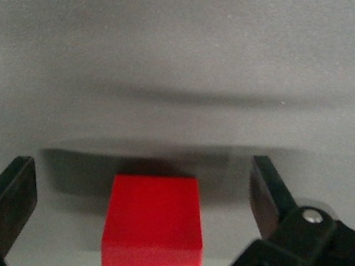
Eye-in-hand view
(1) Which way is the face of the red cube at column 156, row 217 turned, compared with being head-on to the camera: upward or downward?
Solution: Up.
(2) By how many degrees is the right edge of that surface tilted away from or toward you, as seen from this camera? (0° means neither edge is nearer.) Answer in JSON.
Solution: {"direction": "away", "degrees": 4}
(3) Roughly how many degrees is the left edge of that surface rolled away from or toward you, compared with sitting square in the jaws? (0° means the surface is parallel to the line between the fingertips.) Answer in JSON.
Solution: {"direction": "toward", "degrees": 4}
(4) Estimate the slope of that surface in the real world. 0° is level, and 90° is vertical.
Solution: 87°.
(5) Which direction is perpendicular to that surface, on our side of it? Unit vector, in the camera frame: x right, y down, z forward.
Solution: [0.08, -0.83, -0.55]
